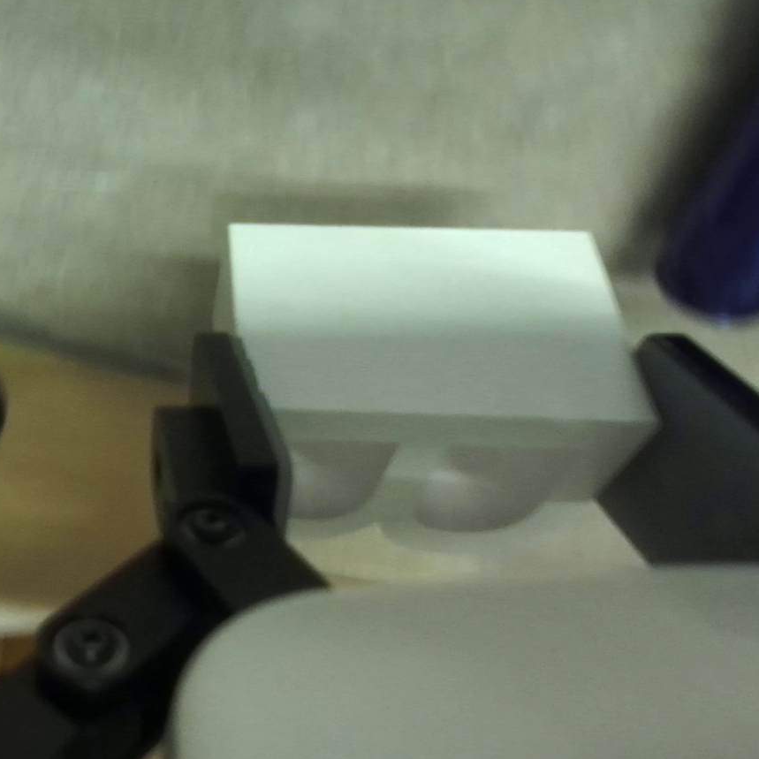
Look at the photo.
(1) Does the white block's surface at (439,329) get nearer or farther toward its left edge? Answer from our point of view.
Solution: Nearer.
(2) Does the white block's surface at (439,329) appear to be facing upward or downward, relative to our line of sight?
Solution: Up.
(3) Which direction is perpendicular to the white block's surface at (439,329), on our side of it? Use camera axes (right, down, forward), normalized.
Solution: x=0.25, y=-0.55, z=-0.79
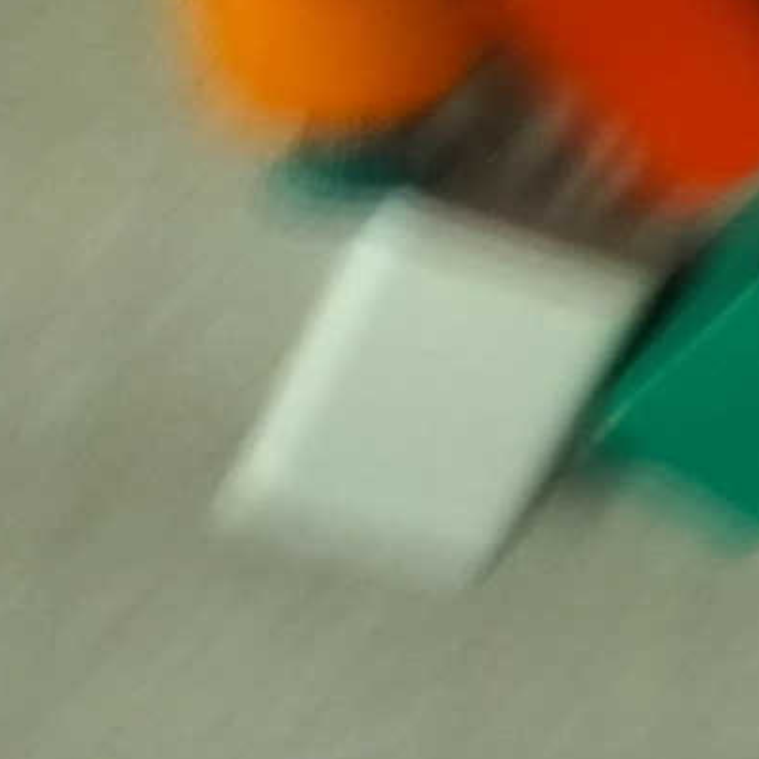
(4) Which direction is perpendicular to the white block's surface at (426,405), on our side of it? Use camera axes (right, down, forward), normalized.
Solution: x=-0.18, y=0.50, z=-0.85
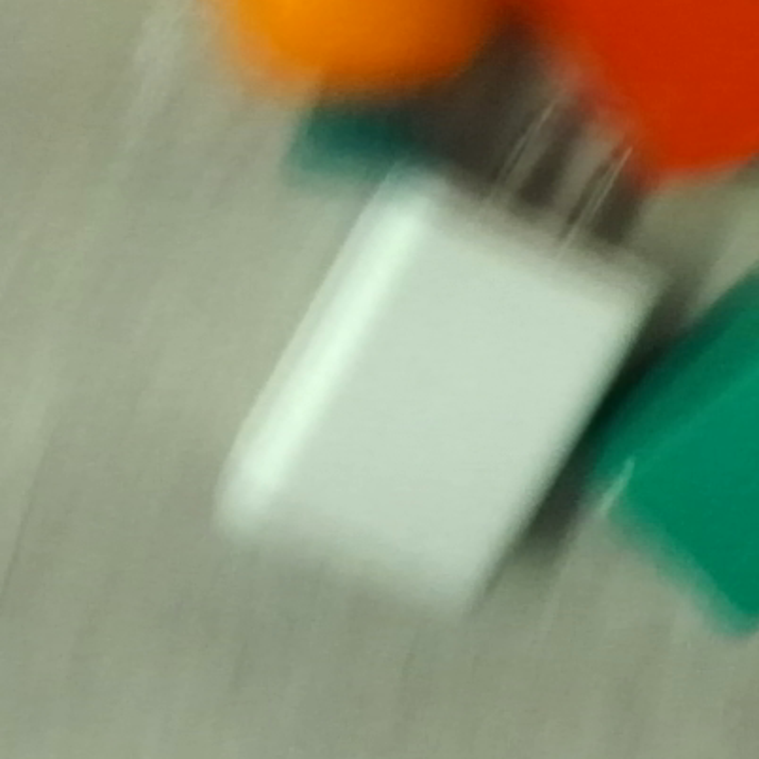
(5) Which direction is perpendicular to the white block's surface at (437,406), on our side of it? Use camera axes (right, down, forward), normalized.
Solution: x=0.03, y=0.31, z=-0.95
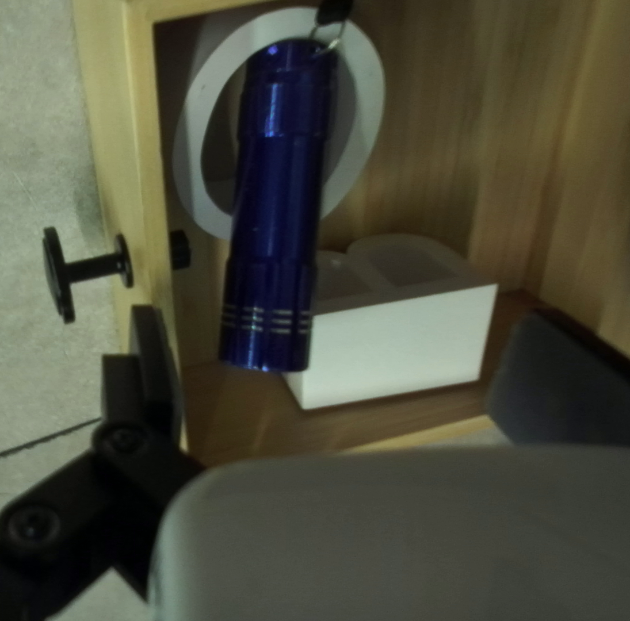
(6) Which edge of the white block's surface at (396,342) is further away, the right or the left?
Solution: Right.
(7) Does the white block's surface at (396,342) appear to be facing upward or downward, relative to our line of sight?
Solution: Down.
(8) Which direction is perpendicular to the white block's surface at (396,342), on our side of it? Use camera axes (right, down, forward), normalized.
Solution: x=0.36, y=0.48, z=-0.80
